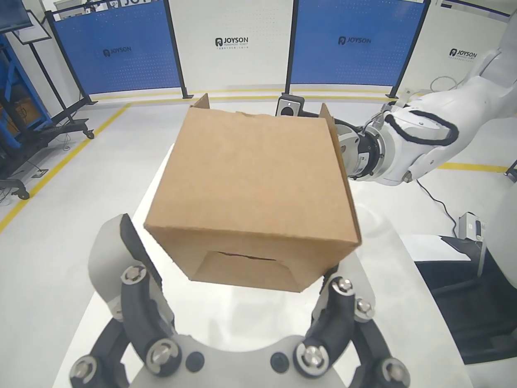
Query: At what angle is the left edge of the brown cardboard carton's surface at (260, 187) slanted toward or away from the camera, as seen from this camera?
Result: Toward by 7°
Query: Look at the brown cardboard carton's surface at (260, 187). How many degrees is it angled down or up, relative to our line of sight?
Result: Up by 39°
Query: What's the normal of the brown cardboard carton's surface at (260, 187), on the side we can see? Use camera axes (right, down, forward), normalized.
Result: [0.09, -0.60, -0.79]
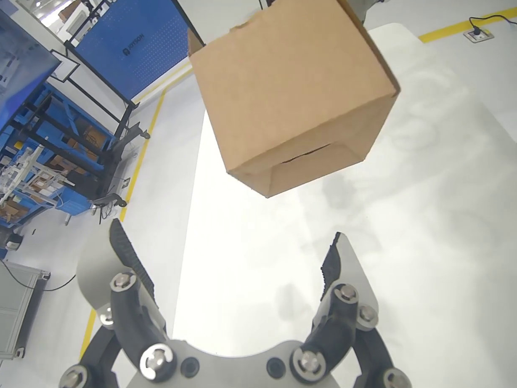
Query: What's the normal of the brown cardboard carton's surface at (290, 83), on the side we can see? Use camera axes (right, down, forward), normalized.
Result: [-0.29, -0.14, -0.95]
